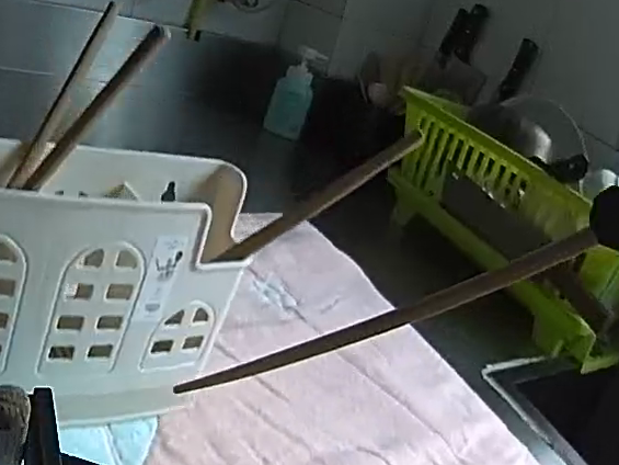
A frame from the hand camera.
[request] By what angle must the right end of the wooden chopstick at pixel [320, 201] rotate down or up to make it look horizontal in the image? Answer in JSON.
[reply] {"turn": "down", "degrees": 33}
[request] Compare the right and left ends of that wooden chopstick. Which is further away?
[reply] Left.
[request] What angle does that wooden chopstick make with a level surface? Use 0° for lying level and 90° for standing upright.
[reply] 54°.
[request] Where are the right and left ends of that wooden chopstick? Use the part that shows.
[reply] [421, 135] and [217, 265]
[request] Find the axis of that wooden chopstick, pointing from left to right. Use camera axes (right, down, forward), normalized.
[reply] [0.84, -0.50, -0.20]
